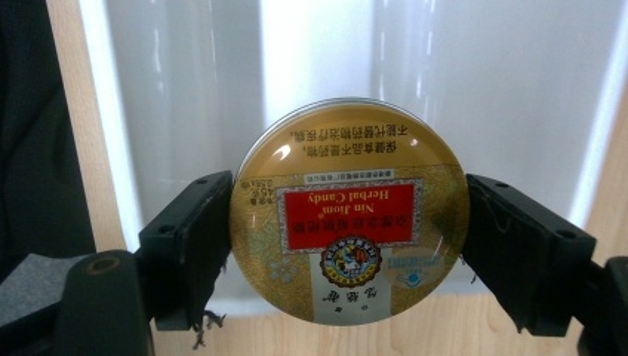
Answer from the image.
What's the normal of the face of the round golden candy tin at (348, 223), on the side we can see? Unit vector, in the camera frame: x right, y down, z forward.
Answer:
(0.04, 0.27, -0.96)
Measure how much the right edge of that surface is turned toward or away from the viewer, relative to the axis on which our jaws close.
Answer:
2° away
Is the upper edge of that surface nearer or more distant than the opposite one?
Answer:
nearer
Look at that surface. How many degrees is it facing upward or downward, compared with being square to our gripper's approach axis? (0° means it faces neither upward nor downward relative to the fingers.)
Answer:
2° up
